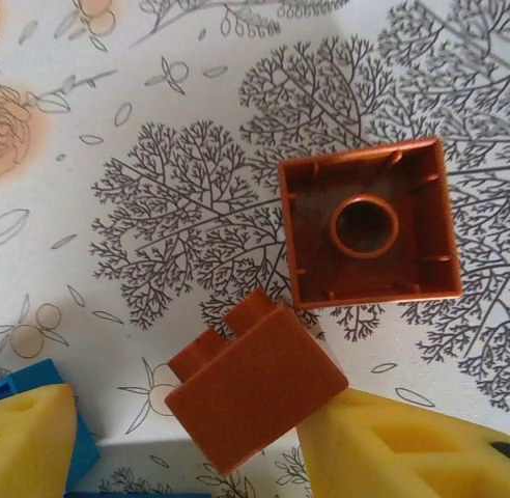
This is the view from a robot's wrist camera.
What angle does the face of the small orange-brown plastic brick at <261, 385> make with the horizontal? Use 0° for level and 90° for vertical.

2°

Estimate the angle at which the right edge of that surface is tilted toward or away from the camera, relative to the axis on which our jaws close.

Toward the camera by 13°

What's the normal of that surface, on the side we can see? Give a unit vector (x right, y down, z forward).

x=-0.05, y=0.00, z=-1.00

